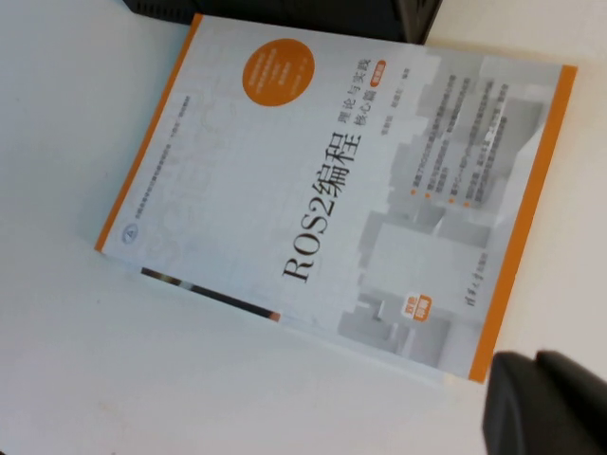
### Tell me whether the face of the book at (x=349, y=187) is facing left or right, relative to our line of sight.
Left

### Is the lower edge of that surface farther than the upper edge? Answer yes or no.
No

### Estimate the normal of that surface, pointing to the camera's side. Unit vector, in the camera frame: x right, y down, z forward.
x=-0.29, y=-0.28, z=-0.92

